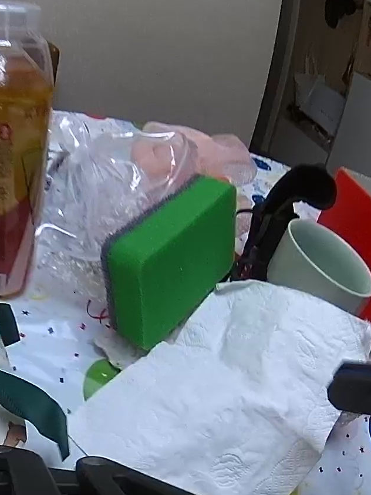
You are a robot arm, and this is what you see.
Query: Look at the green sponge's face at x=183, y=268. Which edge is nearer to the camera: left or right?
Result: Left
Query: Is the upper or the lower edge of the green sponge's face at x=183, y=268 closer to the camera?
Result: Upper
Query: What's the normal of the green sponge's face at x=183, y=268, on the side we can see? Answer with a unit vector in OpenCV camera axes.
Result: (0.81, 0.32, -0.49)
